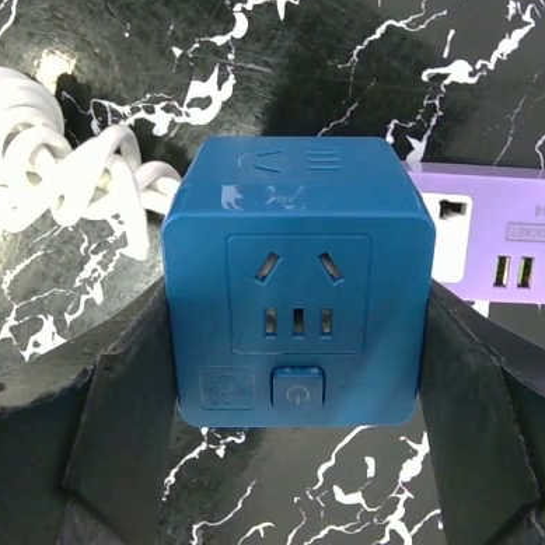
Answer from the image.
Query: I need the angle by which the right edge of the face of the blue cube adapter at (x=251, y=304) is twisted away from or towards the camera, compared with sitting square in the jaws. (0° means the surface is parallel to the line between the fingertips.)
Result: 1° away
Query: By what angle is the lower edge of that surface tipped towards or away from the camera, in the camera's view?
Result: 27° away
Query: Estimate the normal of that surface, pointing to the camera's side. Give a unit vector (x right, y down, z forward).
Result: (-0.04, 0.40, -0.91)
